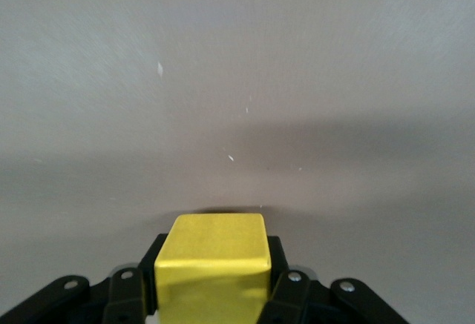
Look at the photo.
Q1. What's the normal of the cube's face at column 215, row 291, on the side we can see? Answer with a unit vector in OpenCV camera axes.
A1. [0.00, 0.22, -0.97]

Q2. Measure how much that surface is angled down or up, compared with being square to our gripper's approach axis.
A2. 3° down

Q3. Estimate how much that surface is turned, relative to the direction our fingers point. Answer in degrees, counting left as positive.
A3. 0

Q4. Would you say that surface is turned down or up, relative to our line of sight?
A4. Down

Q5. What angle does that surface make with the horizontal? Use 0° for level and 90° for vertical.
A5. 2°

